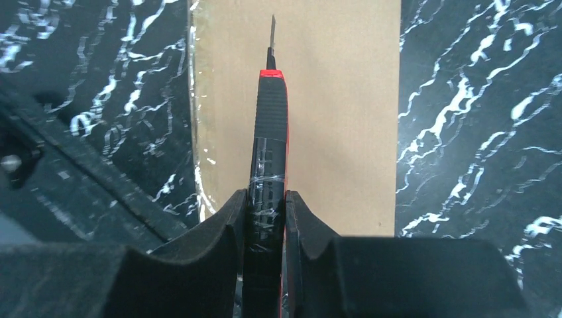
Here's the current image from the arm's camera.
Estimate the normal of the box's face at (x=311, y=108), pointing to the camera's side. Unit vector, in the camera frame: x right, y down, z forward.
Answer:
[-0.13, 0.11, -0.99]
